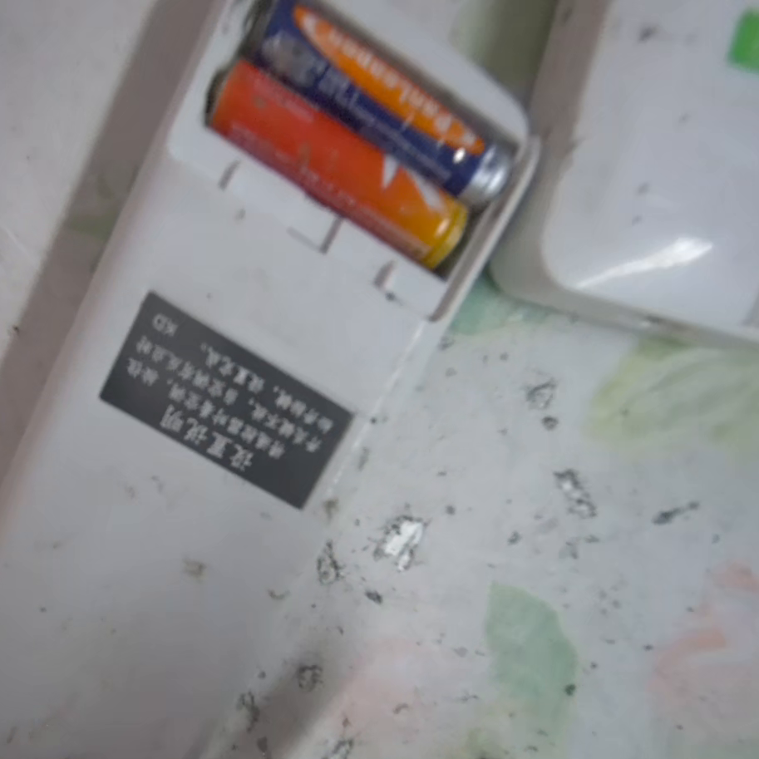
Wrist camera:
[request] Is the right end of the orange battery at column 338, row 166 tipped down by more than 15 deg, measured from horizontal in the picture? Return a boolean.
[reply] true
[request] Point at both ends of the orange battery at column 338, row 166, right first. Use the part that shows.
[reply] column 455, row 247 and column 217, row 83
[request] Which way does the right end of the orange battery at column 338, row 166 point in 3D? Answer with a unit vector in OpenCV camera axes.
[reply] (0.80, 0.51, 0.31)
